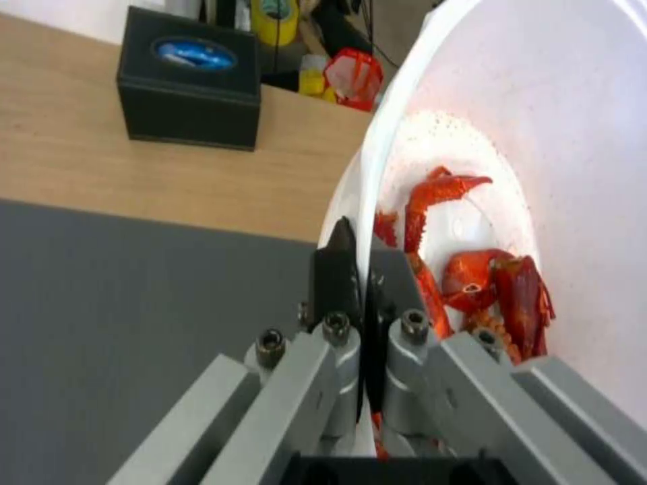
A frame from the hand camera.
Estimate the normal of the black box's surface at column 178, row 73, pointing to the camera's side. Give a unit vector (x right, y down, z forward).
[0.28, -0.45, -0.85]
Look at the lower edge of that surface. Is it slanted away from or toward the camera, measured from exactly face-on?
toward
